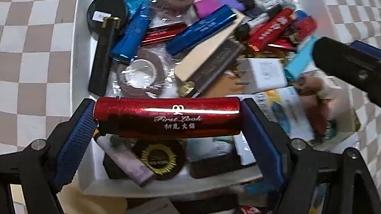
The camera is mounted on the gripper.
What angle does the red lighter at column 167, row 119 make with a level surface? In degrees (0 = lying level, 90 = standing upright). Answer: 4 deg
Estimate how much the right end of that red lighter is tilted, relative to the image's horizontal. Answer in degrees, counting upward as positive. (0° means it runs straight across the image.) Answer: 0
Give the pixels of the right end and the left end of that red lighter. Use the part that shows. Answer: column 240, row 116 and column 93, row 116
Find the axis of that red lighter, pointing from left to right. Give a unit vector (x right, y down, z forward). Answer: [0.99, -0.01, 0.14]
